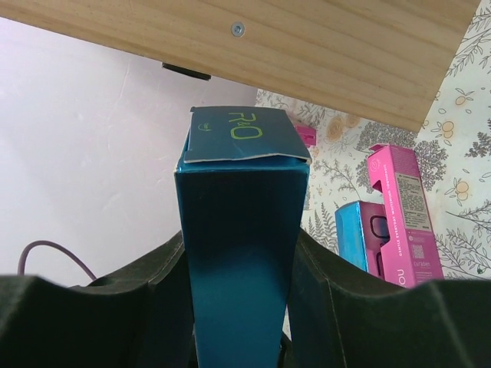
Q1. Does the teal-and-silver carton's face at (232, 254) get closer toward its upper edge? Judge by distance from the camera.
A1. Yes

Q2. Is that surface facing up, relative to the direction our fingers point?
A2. Yes

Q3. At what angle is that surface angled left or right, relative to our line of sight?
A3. 7 degrees right

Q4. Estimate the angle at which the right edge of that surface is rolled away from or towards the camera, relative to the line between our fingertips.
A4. 7 degrees away

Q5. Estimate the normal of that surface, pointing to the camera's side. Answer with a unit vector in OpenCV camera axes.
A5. [0.12, 0.53, -0.84]

